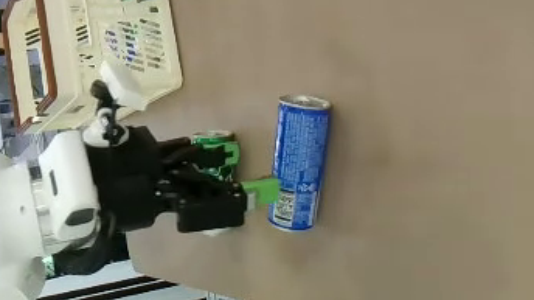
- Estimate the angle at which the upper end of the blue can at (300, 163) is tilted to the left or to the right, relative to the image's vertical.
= right by 4 degrees
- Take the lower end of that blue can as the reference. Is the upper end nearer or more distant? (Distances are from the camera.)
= nearer
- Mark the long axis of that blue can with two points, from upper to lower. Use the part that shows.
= (304, 96) and (295, 230)
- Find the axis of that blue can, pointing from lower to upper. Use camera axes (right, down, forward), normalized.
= [0.05, -0.96, -0.28]
